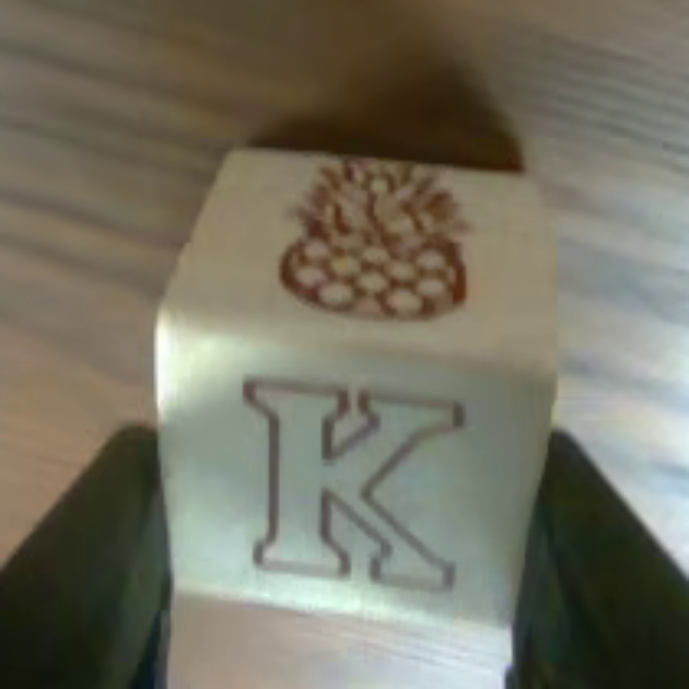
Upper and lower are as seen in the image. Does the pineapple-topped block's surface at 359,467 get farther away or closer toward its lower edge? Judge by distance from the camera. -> farther away
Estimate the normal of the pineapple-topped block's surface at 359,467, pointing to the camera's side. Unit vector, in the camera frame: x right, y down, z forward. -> x=-0.11, y=0.56, z=-0.82
